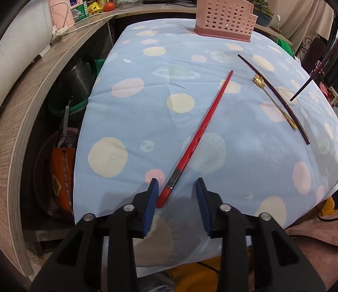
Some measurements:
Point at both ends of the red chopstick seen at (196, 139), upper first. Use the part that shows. (232, 70) and (157, 207)
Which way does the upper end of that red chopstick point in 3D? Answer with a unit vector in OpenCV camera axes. (0.50, -0.79, 0.36)
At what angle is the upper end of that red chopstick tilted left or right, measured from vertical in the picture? Right by 29°
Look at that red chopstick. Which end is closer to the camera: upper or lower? Lower
